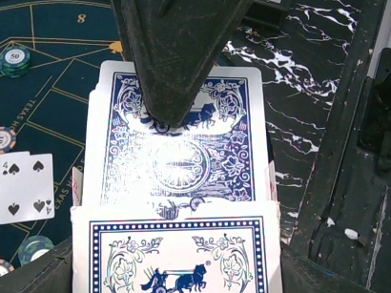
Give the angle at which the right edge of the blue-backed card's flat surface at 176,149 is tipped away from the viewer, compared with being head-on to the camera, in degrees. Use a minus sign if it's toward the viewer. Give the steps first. Normal (right, down, forward): (0.07, -0.48, -0.88)
Result: 2
